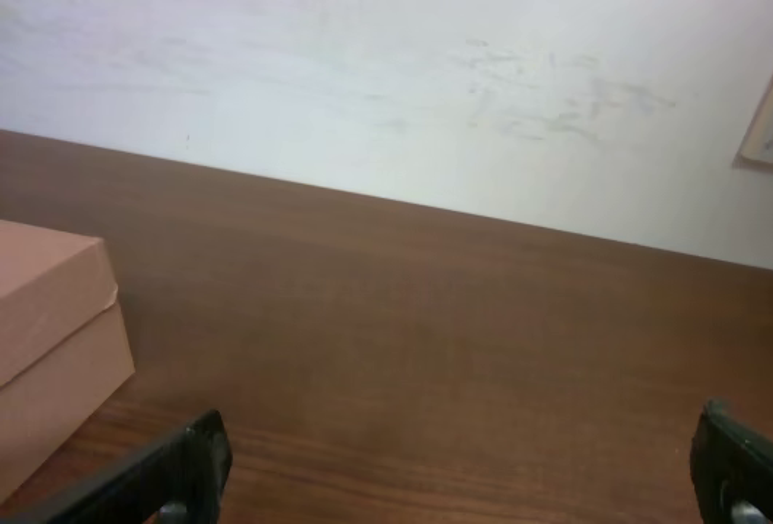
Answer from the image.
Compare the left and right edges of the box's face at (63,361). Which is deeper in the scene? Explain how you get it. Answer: Normal (right, down, forward): (0.97, 0.21, -0.09)
Result: Right
